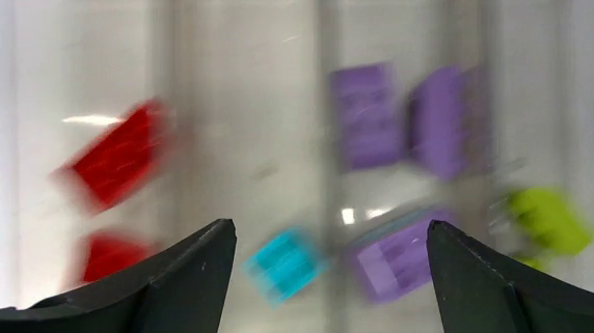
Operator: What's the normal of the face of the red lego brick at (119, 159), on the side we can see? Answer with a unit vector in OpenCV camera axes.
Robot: x=-0.07, y=-0.05, z=-1.00
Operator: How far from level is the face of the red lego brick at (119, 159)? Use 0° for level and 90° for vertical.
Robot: 2°
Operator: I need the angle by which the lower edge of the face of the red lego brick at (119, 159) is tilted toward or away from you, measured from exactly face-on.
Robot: 4° toward me
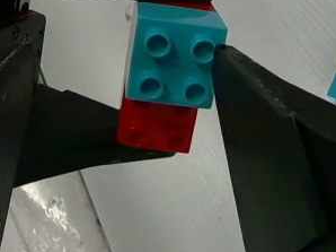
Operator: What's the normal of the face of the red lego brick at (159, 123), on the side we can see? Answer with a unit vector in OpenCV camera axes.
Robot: x=0.02, y=0.42, z=-0.91
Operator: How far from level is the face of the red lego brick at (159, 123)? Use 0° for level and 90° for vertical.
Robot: 40°
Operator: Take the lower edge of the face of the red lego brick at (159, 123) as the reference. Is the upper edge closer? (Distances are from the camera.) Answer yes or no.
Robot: yes
